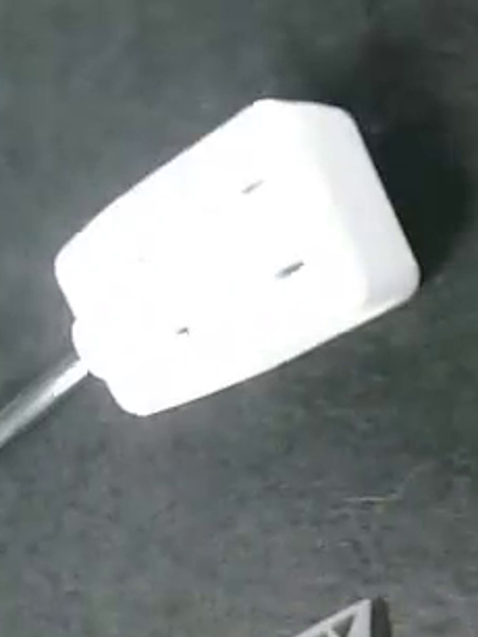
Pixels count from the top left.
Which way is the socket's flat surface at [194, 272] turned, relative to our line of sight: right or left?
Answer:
Left.
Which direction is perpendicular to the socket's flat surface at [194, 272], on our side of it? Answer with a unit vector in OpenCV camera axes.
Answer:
(-0.55, 0.13, -0.82)
